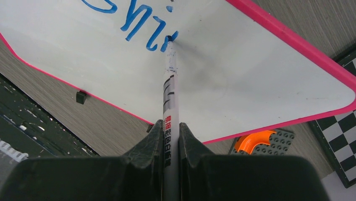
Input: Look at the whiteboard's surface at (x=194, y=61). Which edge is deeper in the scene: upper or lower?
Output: the lower edge
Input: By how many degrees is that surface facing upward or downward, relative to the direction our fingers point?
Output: 11° downward
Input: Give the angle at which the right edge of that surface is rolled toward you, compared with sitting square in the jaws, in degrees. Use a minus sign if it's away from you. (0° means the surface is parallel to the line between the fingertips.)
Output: 20
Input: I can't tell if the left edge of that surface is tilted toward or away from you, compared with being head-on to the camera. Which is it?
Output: away from me
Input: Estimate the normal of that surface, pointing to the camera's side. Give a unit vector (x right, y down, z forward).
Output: (-0.33, 0.82, -0.46)
